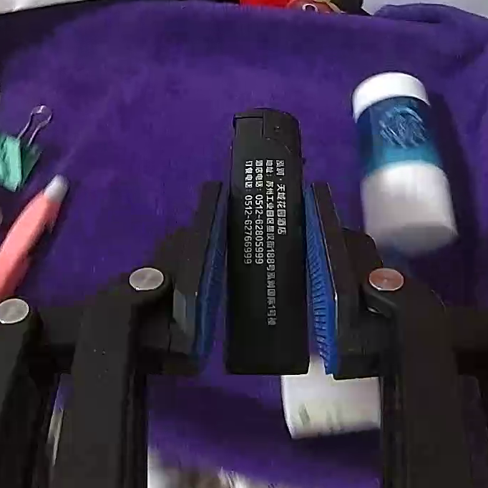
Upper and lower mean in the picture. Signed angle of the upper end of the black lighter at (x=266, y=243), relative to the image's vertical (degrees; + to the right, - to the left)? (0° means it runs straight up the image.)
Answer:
-3
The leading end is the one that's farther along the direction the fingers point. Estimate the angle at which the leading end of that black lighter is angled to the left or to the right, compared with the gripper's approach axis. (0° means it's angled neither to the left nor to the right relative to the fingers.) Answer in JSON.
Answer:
{"direction": "left", "degrees": 3}
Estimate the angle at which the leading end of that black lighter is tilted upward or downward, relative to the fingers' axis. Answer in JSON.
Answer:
{"direction": "up", "degrees": 36}
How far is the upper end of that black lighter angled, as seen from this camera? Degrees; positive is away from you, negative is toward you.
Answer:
20
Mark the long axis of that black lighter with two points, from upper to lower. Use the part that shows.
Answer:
(x=260, y=109) and (x=272, y=374)
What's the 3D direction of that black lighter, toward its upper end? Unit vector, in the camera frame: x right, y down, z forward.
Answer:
(-0.02, -0.95, 0.31)
